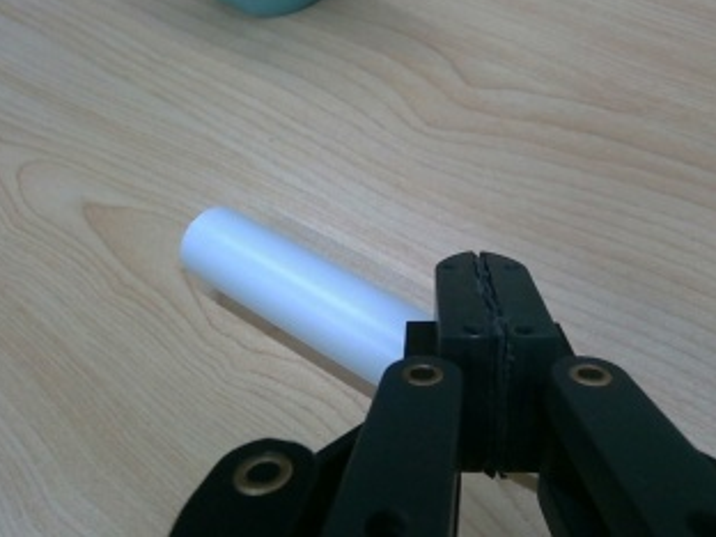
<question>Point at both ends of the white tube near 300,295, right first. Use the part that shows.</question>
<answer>404,355 and 186,228</answer>
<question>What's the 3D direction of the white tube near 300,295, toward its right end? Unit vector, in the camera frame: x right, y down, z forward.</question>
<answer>(0.78, 0.42, -0.47)</answer>
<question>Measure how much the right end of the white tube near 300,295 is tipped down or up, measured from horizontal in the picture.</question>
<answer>30° down.</answer>
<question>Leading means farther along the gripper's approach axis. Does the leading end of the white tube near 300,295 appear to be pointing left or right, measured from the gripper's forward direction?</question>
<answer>Left.</answer>
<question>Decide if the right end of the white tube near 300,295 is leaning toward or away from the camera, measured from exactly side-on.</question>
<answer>Toward.</answer>
